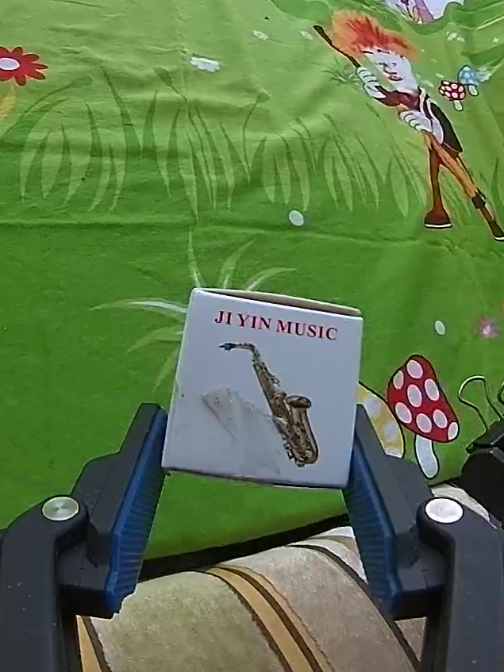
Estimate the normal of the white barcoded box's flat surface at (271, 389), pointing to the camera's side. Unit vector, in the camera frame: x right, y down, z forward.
[0.13, -0.21, -0.97]

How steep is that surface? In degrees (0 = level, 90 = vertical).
20°.

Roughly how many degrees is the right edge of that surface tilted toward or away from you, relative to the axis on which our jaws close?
6° away from me.

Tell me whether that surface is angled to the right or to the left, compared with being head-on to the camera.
To the right.

